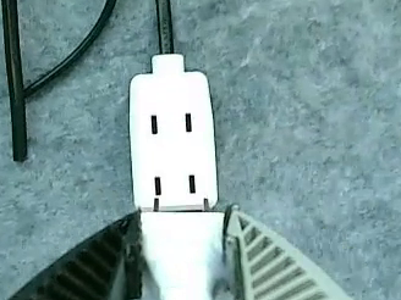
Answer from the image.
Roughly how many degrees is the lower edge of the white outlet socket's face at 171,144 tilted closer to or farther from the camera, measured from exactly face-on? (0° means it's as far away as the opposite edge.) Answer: closer to the camera by 1°
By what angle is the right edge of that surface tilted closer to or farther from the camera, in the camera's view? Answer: 0°
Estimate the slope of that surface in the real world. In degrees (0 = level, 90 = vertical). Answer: 4°
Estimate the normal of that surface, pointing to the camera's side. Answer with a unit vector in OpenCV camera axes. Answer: [0.06, -0.01, -1.00]
